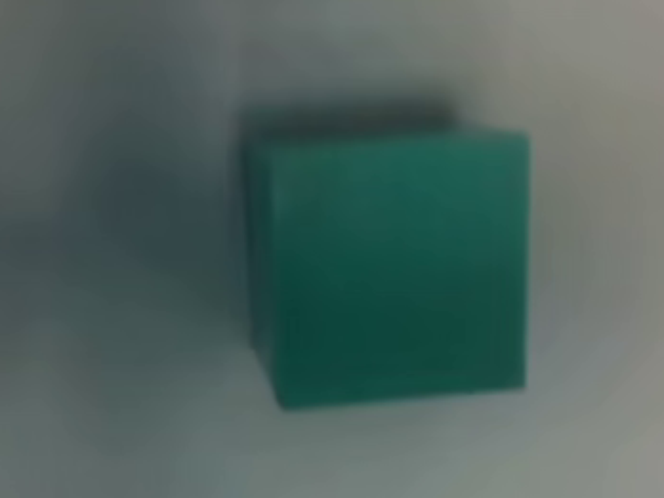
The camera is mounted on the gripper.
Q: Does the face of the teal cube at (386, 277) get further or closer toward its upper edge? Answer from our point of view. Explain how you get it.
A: Normal (right, down, forward): [0.15, 0.14, -0.98]
Result: closer
